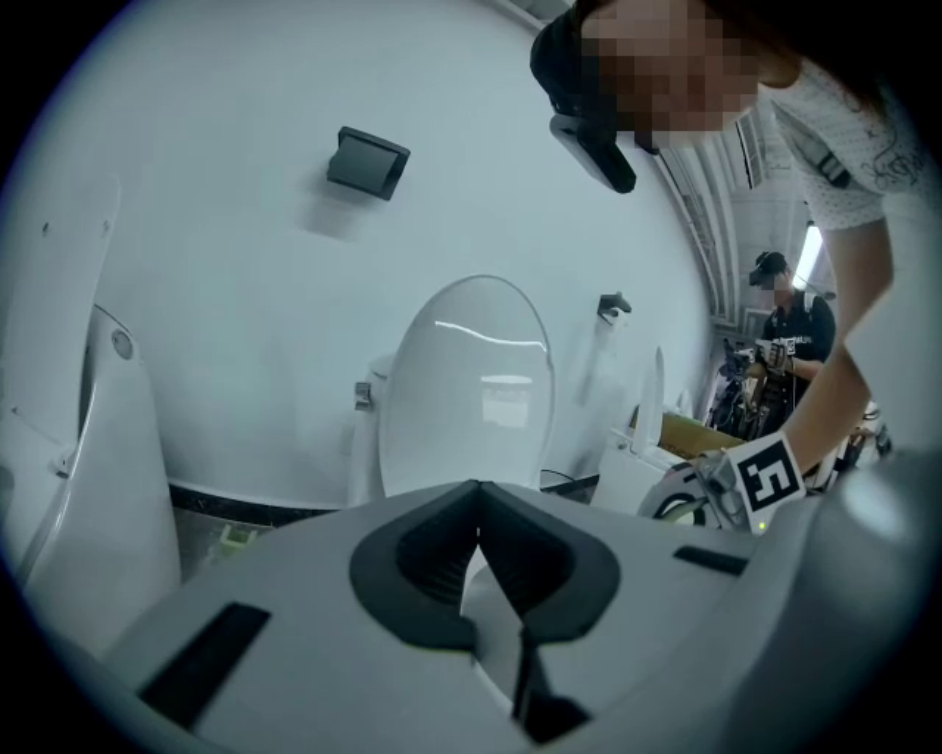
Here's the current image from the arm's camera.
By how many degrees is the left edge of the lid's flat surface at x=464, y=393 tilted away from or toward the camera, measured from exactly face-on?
29° toward
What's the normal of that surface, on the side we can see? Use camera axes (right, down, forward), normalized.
(0.51, 0.04, -0.86)
